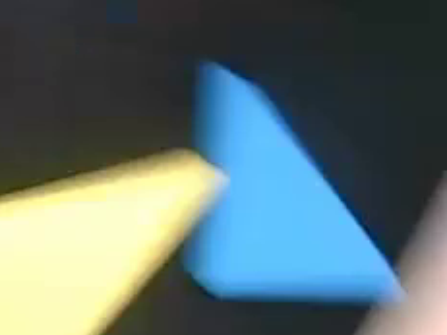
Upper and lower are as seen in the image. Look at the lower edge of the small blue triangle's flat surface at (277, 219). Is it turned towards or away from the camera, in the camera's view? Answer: Away from the camera
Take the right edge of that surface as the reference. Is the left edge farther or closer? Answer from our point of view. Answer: Closer
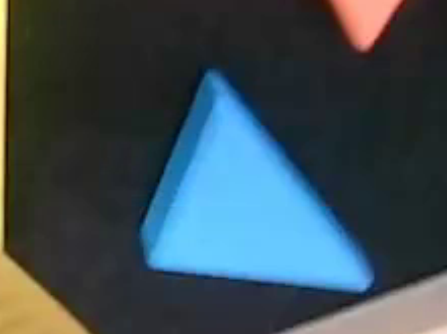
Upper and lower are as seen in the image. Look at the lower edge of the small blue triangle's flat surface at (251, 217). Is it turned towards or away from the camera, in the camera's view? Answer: Away from the camera
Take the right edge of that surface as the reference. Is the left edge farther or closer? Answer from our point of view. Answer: Closer
